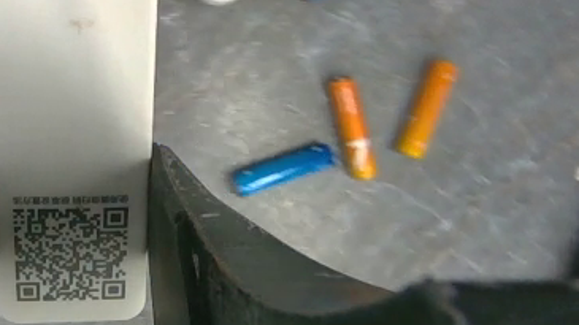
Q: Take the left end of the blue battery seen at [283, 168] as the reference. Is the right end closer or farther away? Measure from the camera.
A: farther away
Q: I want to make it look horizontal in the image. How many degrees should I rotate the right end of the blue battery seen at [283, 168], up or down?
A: turn it 19 degrees down
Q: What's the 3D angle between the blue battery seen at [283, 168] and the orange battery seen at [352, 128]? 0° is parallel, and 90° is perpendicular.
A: 85 degrees
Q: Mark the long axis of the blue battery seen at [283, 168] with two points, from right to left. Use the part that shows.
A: [332, 151] and [235, 185]
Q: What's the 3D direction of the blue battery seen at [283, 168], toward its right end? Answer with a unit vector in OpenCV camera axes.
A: (0.89, -0.33, 0.31)
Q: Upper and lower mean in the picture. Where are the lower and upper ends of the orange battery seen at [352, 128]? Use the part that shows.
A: [365, 180] and [341, 77]
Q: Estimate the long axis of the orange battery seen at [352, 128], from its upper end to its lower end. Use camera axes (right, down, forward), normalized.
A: (0.20, 0.96, 0.19)
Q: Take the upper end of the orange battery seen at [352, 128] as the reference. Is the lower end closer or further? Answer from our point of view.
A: further
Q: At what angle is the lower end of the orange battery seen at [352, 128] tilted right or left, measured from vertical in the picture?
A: 13 degrees right
